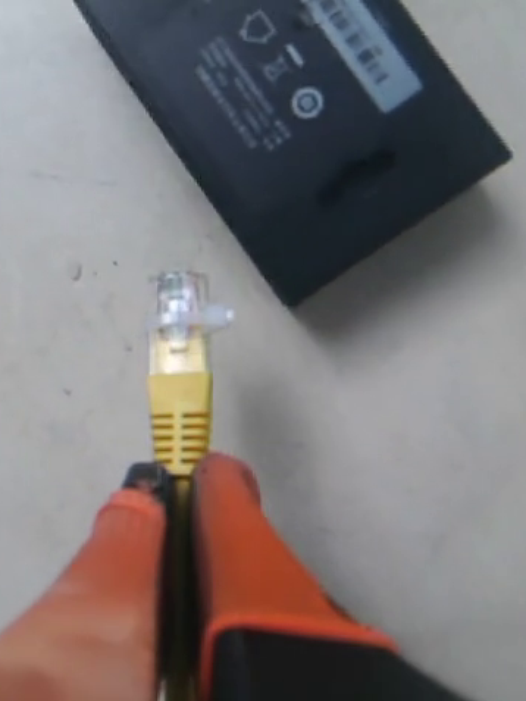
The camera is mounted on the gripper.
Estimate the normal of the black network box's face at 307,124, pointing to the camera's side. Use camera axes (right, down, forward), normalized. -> x=-0.01, y=0.07, z=-1.00
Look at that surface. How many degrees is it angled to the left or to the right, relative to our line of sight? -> Right by 3 degrees.
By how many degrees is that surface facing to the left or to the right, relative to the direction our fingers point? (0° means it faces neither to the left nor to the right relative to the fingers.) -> Left by 8 degrees.
